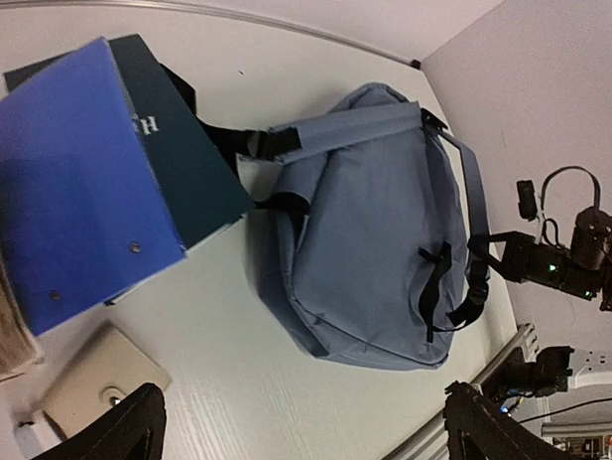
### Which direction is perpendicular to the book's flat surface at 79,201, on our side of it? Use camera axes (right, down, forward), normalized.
x=0.15, y=-0.10, z=-0.98

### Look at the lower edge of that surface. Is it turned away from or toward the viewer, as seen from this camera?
toward

